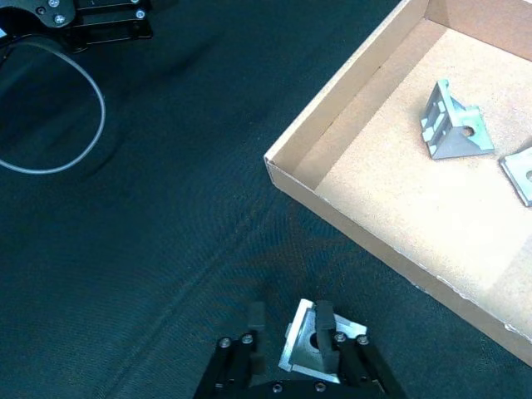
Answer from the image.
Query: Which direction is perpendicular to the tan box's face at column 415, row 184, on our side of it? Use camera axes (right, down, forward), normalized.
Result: x=-0.13, y=-0.37, z=-0.92
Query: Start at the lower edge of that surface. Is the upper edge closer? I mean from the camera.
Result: No.
